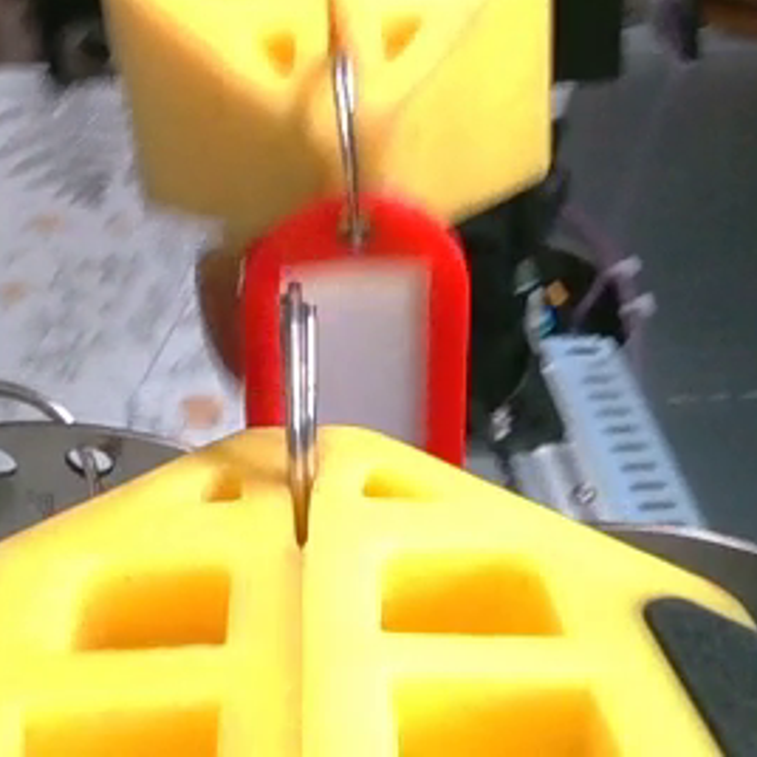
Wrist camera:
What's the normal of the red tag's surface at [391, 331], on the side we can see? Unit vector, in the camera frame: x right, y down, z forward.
x=0.15, y=0.65, z=-0.75
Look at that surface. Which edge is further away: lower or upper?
lower
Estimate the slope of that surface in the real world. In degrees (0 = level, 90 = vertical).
81°
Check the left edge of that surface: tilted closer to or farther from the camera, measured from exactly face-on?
closer
